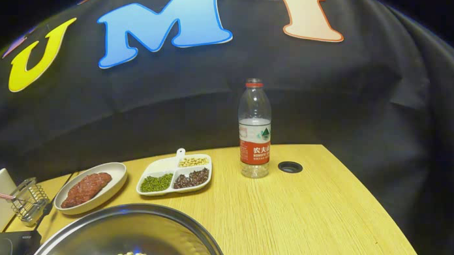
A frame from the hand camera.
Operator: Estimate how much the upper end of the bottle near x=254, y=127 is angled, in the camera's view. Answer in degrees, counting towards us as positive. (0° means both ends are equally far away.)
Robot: 5
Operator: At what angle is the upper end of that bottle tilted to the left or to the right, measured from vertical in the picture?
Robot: 1° to the left.
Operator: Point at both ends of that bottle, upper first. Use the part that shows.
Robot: x=253, y=78 and x=254, y=177
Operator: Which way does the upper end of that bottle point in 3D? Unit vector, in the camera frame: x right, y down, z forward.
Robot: (-0.04, -1.00, -0.08)
